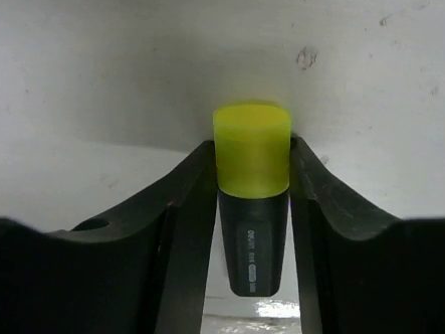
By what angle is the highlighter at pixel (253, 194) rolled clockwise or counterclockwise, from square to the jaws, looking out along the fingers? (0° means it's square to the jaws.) 1° clockwise
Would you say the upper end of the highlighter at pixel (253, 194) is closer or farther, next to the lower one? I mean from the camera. closer
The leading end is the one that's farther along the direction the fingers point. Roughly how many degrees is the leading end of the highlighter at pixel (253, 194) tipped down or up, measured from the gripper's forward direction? 63° up
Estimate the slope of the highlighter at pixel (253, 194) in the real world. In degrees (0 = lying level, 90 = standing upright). 10°
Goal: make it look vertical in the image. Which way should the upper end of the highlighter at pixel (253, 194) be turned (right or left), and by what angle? 0°
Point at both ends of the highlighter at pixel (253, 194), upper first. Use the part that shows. (252, 102) and (254, 296)
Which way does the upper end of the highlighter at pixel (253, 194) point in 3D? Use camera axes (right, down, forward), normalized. x=-0.04, y=-0.84, z=-0.54
